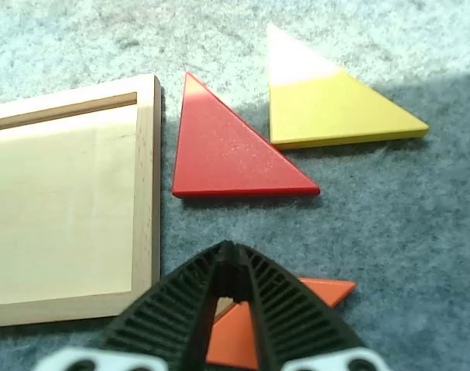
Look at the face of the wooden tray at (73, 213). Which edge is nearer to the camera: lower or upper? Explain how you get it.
Normal (right, down, forward): [-0.27, -0.32, -0.91]
Result: Lower

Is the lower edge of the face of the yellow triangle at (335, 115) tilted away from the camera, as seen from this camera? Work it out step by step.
Normal (right, down, forward): [-0.28, -0.35, -0.90]
Result: No

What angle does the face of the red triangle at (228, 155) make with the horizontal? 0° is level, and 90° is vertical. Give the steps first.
Normal (right, down, forward): [-0.27, -0.31, -0.91]
Up: [-0.25, -0.32, -0.92]
Result: 1 degree

